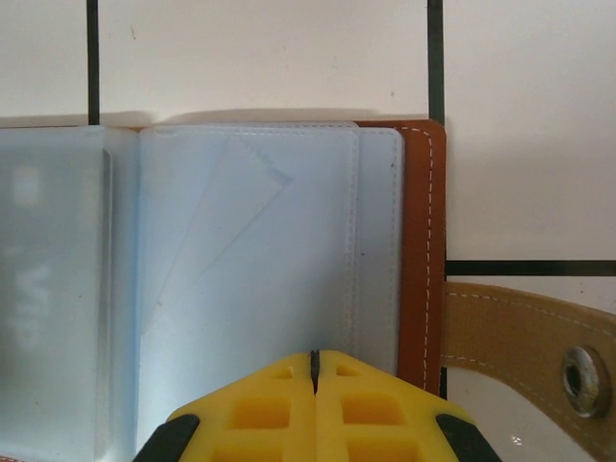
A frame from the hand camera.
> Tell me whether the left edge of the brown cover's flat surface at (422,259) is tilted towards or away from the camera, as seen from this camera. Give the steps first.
Normal (right, down, forward): x=0.12, y=-0.02, z=-0.99
Result: towards
